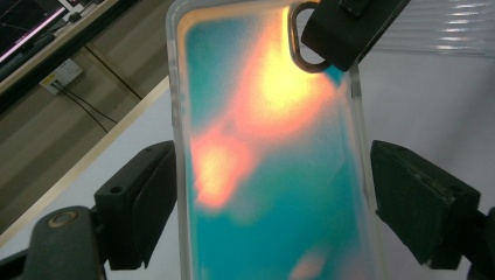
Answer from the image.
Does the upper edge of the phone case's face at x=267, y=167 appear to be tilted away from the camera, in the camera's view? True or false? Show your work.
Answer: Normal (right, down, forward): x=-0.02, y=-0.30, z=-0.95
Result: true
